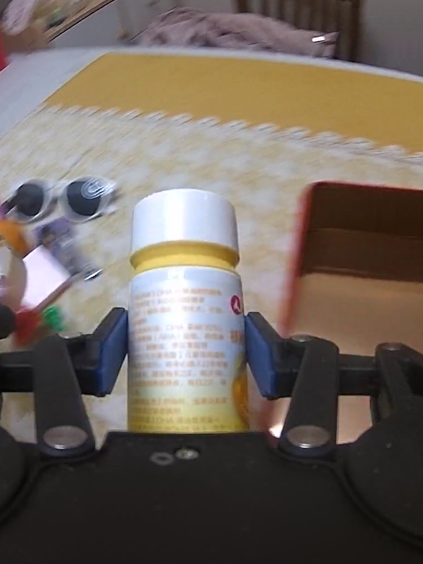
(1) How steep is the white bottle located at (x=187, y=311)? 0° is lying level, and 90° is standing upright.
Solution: 14 deg
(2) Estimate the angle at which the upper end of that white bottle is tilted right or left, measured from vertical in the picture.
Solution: left by 1 deg
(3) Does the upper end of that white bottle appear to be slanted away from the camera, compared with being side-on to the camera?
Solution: yes
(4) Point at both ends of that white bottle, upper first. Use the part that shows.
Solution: (x=184, y=189) and (x=190, y=433)
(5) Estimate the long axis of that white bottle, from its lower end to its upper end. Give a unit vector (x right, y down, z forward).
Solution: (-0.05, -0.93, 0.35)
